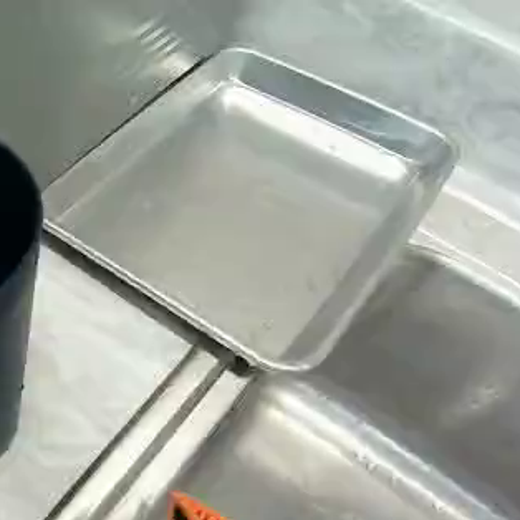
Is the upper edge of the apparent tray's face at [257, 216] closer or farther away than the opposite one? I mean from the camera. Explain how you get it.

Normal (right, down, forward): x=0.39, y=-0.66, z=-0.64
Result: farther away

